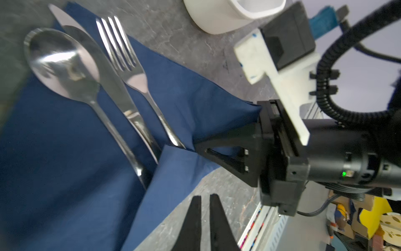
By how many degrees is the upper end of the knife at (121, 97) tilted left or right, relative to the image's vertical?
32 degrees left
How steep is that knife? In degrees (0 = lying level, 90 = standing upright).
1 degree
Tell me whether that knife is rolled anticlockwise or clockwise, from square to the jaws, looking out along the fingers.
anticlockwise
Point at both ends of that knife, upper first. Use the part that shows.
(61, 1) and (161, 160)
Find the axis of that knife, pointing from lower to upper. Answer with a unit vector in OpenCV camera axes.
x=-0.45, y=-0.84, z=-0.29
